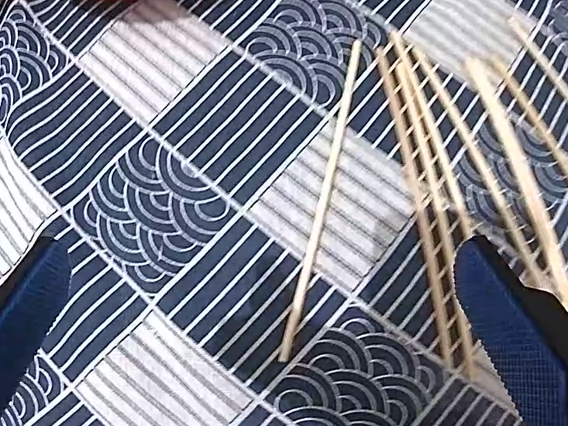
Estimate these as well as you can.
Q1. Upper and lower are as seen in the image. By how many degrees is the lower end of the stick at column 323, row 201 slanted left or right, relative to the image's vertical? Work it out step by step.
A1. Ends: lower column 282, row 361; upper column 358, row 39
Result: 13 deg left.

